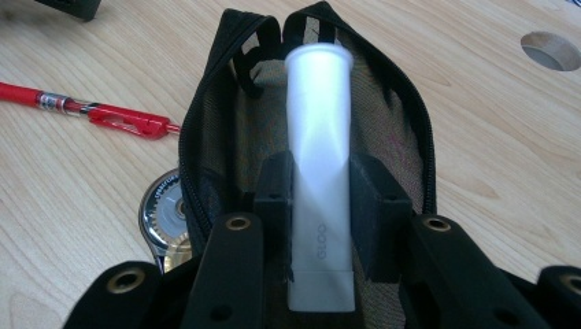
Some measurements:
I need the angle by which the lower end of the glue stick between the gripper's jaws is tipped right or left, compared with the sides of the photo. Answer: right by 2 degrees
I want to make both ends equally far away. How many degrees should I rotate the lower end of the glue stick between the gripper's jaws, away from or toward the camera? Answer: turn it away from the camera by 10 degrees
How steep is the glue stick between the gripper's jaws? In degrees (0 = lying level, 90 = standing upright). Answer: 18 degrees
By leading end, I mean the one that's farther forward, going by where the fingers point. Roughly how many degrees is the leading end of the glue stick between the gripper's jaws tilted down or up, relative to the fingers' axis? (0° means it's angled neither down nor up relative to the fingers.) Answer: up by 61 degrees
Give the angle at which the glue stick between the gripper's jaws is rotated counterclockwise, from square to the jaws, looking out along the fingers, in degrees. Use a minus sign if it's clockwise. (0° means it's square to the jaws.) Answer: 1
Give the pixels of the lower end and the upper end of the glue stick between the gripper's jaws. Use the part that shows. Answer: x=324, y=312 and x=315, y=43
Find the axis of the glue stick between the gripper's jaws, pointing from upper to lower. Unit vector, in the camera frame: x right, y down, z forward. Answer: (0.01, 0.98, -0.18)
